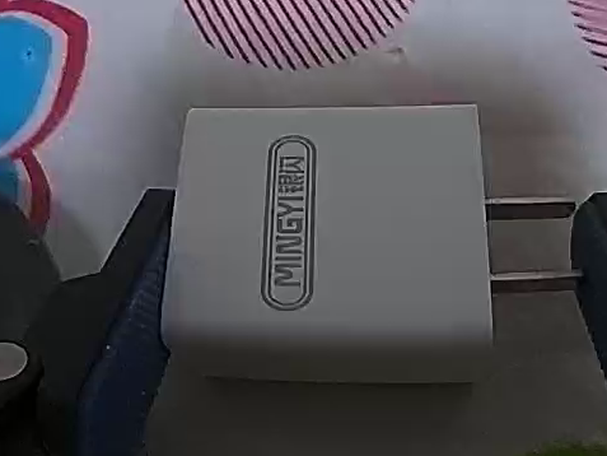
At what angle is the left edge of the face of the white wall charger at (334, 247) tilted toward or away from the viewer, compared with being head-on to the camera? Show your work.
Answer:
Normal (right, down, forward): x=-0.12, y=-0.37, z=-0.92
Result: away by 5°
